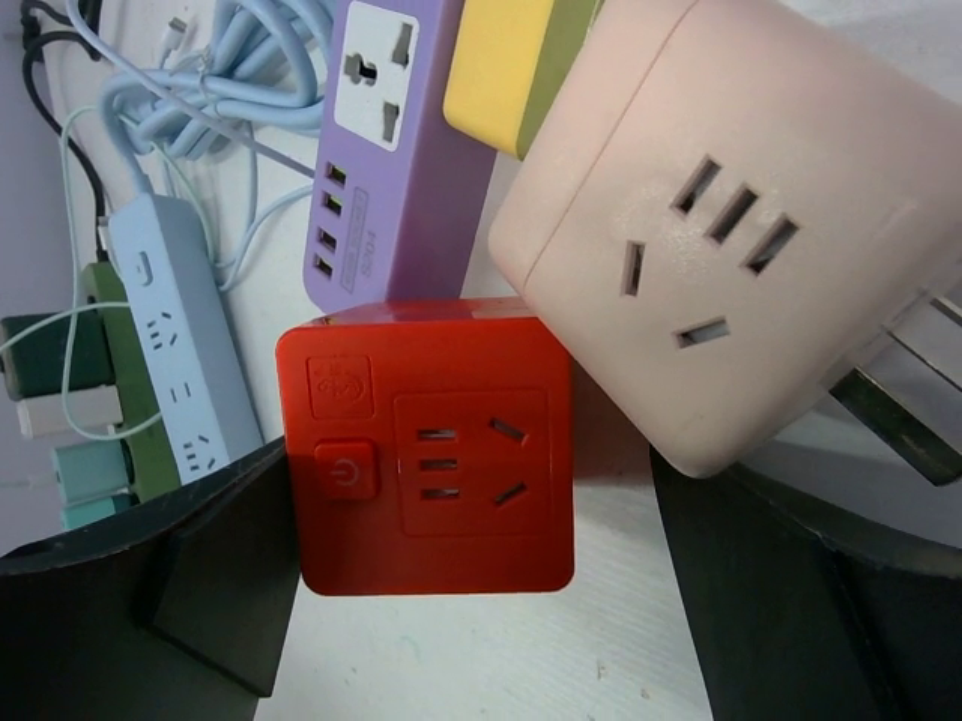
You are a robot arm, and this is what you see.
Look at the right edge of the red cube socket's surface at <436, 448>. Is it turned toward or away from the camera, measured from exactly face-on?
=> Toward the camera
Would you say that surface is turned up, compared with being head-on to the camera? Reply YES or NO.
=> NO
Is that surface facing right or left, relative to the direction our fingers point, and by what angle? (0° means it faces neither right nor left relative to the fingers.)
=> 7 degrees left
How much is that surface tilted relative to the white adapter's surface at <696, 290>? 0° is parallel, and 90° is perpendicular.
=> 39 degrees
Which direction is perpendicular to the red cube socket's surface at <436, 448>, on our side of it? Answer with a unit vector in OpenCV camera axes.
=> (-0.12, 0.17, -0.98)
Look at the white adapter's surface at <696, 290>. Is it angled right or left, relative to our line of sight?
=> Left
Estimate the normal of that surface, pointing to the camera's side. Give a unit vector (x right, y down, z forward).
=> (-0.72, 0.17, -0.68)
